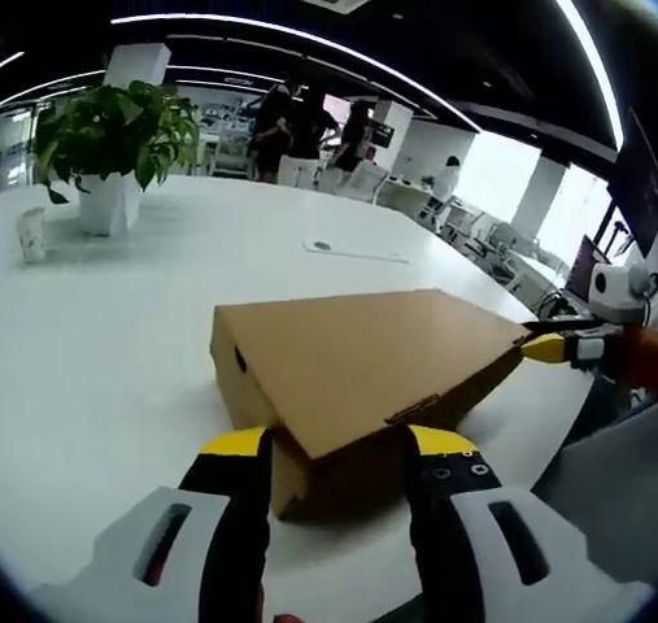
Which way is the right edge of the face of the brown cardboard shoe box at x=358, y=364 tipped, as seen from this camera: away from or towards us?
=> Away from us.
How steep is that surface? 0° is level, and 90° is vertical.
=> 13 degrees.
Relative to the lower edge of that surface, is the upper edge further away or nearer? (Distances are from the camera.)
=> Further away.
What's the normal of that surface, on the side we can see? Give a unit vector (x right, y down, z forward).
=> [0.15, -0.90, -0.41]
